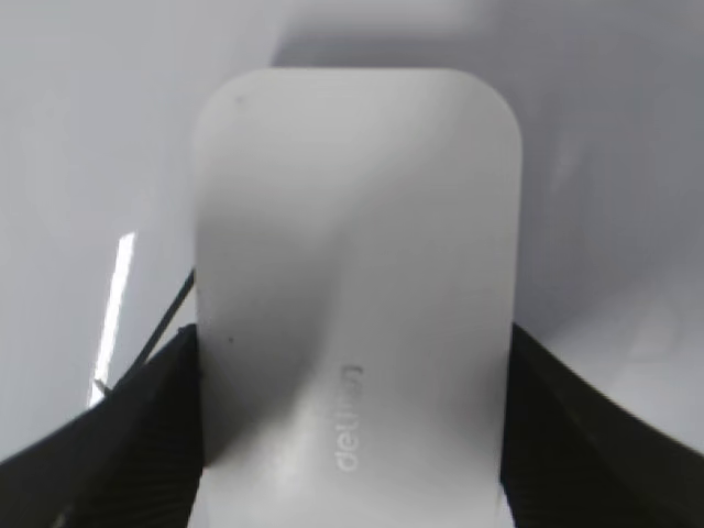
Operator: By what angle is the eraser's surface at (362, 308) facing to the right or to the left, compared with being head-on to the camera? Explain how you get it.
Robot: Normal (right, down, forward): x=-0.04, y=0.19, z=-0.98
Result: 1 deg to the left
